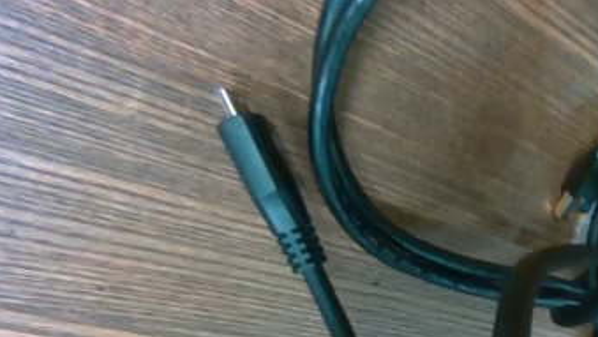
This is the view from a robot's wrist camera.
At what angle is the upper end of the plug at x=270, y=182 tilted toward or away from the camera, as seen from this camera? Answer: 15° toward the camera
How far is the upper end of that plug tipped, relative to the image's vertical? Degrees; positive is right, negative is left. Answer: -26
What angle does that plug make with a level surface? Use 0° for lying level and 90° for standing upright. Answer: 4°
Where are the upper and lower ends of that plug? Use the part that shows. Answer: x=223, y=87 and x=312, y=268
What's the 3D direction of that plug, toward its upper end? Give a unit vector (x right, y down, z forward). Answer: (-0.37, -0.90, -0.25)
